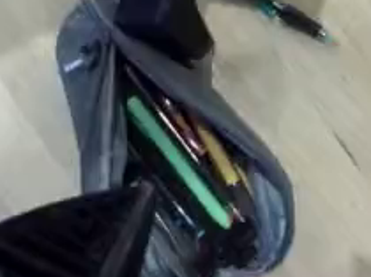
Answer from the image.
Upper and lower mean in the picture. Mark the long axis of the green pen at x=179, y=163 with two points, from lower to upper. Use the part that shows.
x=229, y=227 and x=128, y=98

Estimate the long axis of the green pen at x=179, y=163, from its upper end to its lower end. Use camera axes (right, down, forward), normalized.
x=0.61, y=0.78, z=-0.13

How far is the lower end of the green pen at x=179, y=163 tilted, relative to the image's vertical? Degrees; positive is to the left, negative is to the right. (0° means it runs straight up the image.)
-38

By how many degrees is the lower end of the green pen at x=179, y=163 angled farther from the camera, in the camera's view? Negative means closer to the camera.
-6

